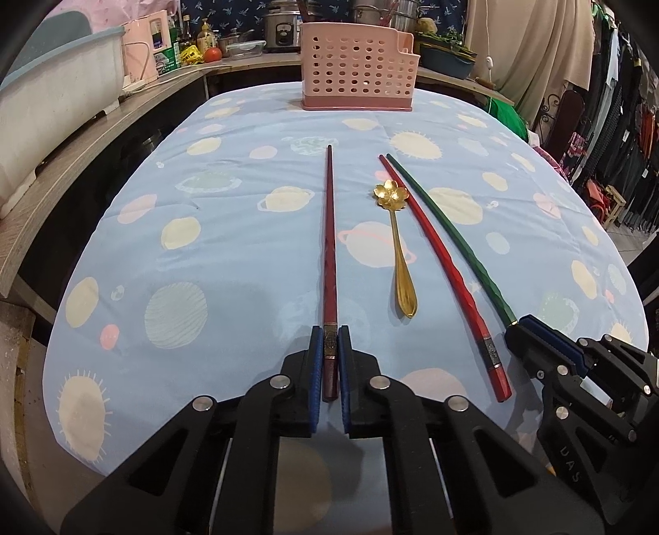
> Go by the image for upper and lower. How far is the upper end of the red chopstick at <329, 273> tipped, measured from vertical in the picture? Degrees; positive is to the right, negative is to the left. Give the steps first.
Ends: upper <329, 145>; lower <330, 401>
Result: 0
